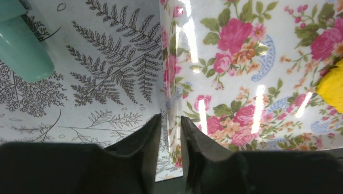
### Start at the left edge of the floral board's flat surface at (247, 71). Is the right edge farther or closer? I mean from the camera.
Farther.

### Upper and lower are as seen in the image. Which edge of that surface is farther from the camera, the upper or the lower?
Lower.

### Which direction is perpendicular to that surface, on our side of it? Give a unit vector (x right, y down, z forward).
(0.12, 0.58, -0.81)

